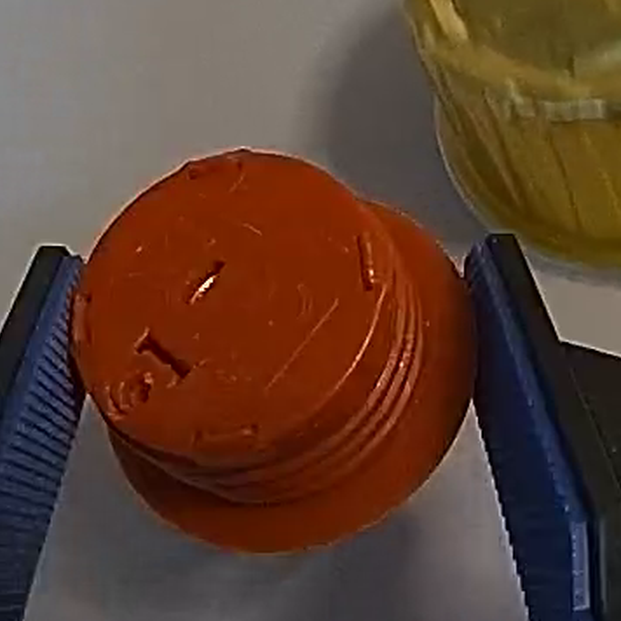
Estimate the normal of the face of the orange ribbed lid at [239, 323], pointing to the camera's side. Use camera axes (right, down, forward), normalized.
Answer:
x=-0.20, y=-0.35, z=-0.91
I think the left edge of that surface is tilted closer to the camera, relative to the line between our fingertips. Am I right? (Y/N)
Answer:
N
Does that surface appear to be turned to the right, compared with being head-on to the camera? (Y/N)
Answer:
N
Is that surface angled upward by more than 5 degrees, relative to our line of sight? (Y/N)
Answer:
Y
